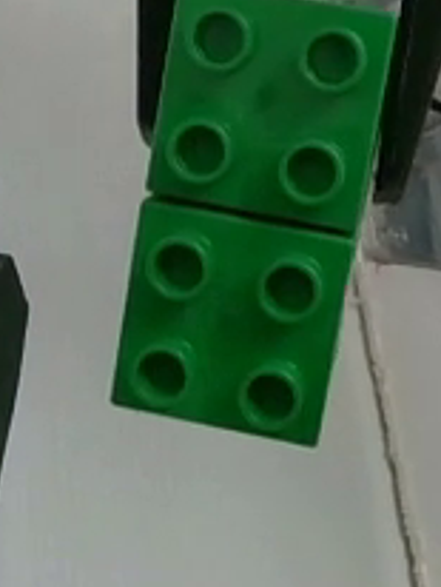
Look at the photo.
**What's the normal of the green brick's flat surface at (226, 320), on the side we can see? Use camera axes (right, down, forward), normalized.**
(-0.13, 0.11, -0.98)

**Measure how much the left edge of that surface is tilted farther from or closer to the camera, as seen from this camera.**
farther by 8 deg

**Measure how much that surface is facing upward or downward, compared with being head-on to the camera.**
down by 8 deg

